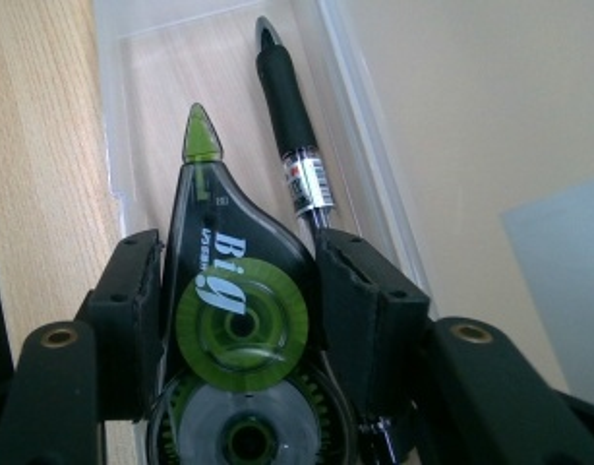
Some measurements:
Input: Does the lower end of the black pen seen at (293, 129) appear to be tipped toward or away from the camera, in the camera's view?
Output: toward the camera
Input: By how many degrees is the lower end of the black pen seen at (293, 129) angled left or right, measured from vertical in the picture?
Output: 15° right
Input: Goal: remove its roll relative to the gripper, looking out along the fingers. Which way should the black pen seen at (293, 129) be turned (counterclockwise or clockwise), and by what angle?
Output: turn it 13° clockwise
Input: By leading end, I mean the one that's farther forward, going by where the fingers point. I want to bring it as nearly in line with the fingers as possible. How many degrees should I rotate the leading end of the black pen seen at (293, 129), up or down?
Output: turn it 56° down
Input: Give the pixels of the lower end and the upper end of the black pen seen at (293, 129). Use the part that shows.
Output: (321, 233) and (262, 17)
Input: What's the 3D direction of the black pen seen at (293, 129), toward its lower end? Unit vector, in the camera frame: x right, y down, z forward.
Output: (0.23, 0.95, -0.22)
